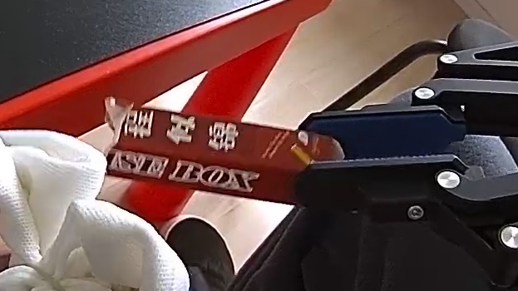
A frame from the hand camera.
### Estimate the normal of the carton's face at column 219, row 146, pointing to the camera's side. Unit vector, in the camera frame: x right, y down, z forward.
(0.18, -0.39, -0.90)

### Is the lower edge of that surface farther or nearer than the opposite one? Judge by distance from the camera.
Nearer.

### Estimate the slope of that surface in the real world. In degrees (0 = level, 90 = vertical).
23 deg.

